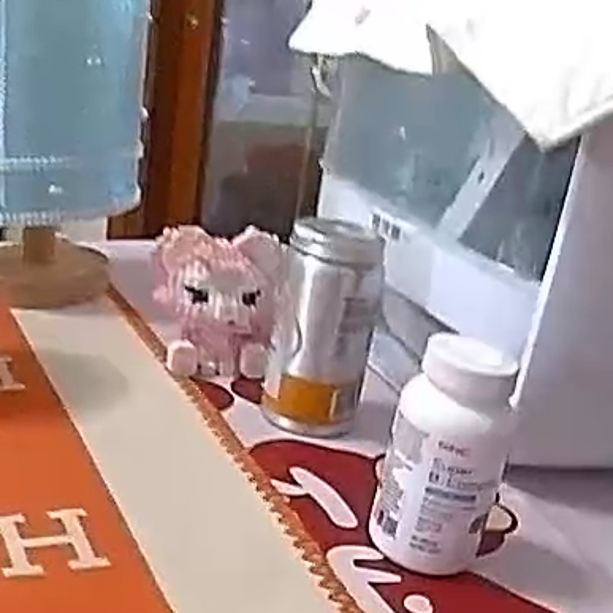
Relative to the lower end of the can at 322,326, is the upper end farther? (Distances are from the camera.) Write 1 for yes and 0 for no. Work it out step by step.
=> Ends: upper 343,220; lower 301,434
Axis, lower to upper (right, down, forward): x=0.18, y=-0.95, z=-0.26
Result: 0
